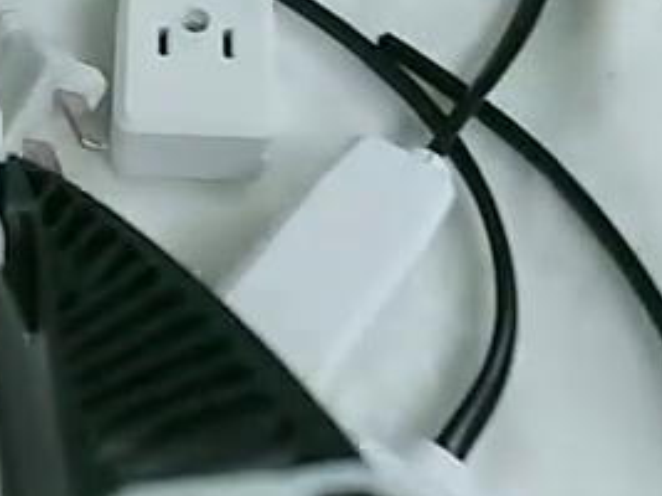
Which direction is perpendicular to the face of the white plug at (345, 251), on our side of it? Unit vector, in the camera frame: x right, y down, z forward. (0.10, -0.43, -0.90)
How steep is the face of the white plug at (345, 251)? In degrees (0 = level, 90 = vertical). 3 degrees
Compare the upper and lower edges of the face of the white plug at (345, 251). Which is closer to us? lower
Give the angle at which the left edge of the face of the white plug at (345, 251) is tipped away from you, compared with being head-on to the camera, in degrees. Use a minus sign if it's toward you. -7
